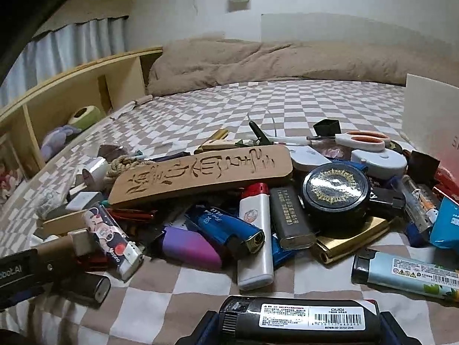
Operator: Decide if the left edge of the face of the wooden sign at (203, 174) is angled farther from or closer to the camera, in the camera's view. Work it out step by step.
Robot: Normal (right, down, forward): [-0.17, -0.73, -0.67]
Result: farther from the camera
